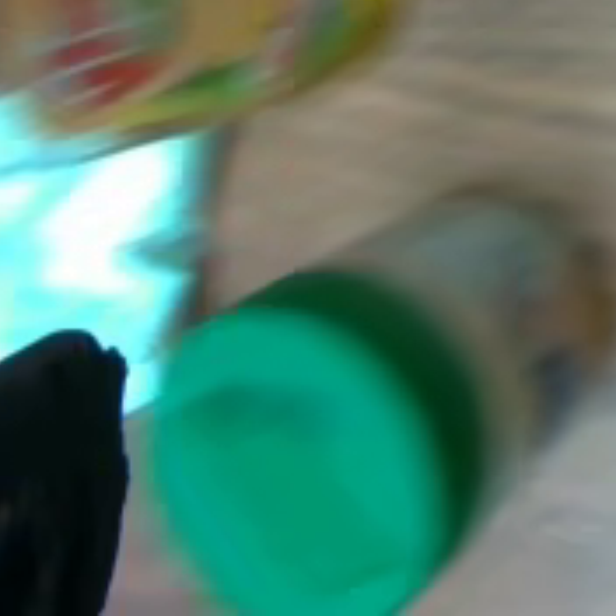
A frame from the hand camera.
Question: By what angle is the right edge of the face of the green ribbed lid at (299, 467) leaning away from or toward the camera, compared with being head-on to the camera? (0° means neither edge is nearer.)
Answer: 38° toward the camera

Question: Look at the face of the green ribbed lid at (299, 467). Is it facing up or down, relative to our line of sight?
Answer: down

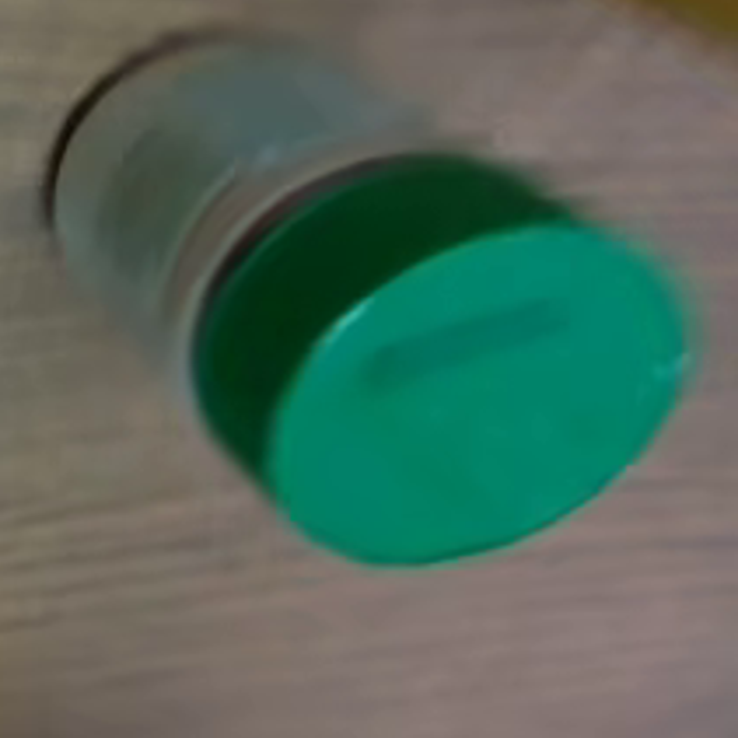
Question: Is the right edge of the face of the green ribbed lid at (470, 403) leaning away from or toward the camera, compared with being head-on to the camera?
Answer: away from the camera

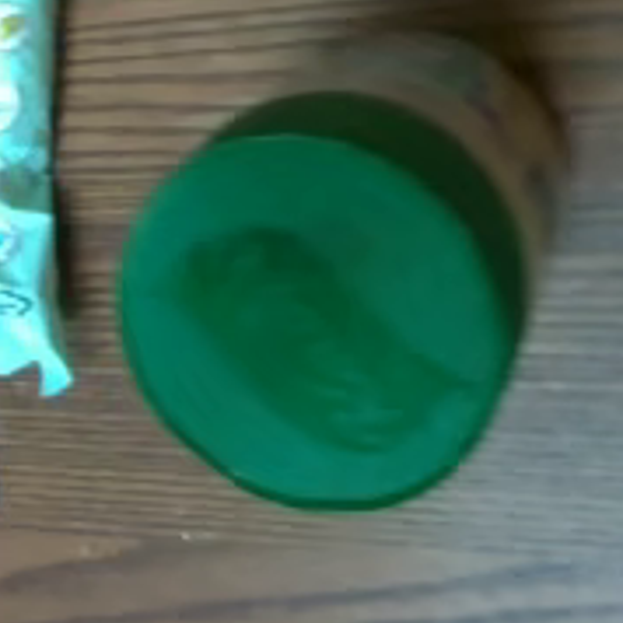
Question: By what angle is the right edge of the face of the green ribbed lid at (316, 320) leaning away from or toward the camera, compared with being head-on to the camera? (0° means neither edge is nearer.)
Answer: 18° toward the camera

